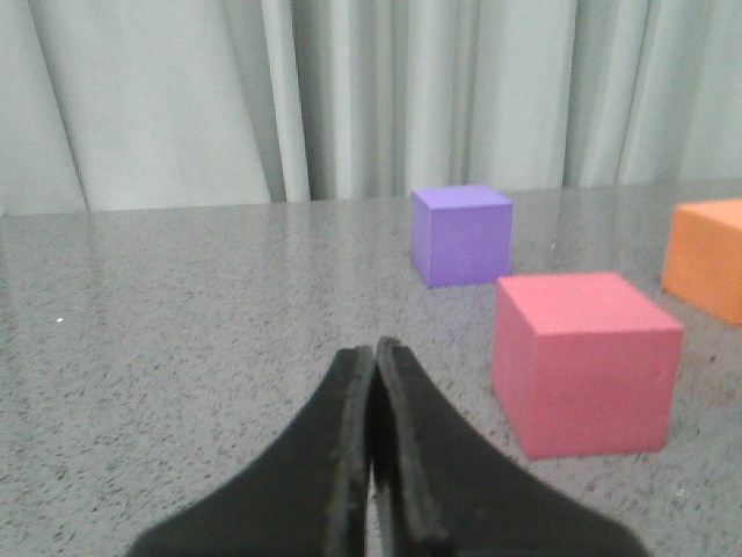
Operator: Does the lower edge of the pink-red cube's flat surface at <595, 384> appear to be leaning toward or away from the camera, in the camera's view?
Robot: away from the camera
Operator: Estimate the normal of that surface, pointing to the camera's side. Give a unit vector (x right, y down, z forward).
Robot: (0.03, 0.37, -0.93)
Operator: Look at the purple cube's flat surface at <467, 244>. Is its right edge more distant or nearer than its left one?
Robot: more distant
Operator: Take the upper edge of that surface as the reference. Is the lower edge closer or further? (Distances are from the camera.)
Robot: further
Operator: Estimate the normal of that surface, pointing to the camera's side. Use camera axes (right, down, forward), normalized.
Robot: (0.17, 0.37, -0.91)
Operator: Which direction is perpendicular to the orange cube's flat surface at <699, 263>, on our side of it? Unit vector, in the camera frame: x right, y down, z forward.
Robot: (-0.97, 0.14, -0.19)
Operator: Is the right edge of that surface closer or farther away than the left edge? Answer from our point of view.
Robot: closer
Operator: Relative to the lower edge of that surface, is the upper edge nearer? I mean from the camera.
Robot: yes
